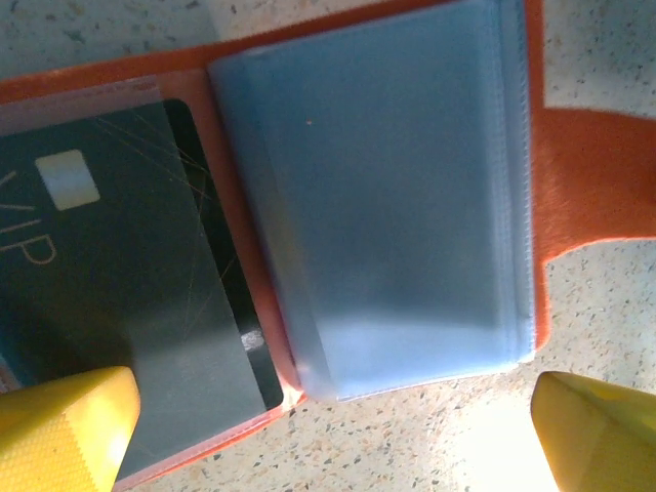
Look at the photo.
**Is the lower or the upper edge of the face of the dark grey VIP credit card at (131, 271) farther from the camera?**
The lower edge

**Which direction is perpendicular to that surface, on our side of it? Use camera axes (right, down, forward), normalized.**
(0.40, 0.24, -0.88)

